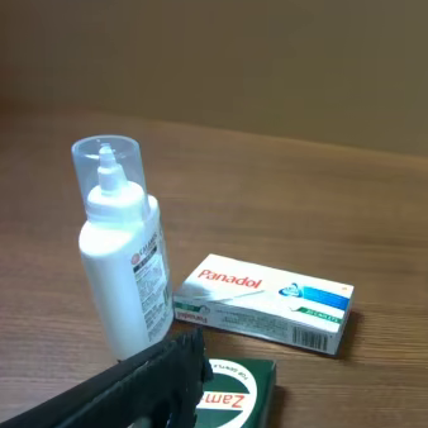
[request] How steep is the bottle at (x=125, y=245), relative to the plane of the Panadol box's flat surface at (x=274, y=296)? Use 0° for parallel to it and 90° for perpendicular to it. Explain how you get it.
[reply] Ends: upper (x=108, y=135); lower (x=143, y=353)
Axis, lower to upper (right, down, forward): (-0.06, -0.92, -0.38)
Other normal: (-0.07, -0.82, -0.56)
Result: 78°
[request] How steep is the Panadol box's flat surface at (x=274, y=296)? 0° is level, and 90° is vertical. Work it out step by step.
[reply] Normal (right, down, forward): (-0.07, -0.82, -0.56)
Up: (-0.05, -0.84, -0.54)
Result: 2°
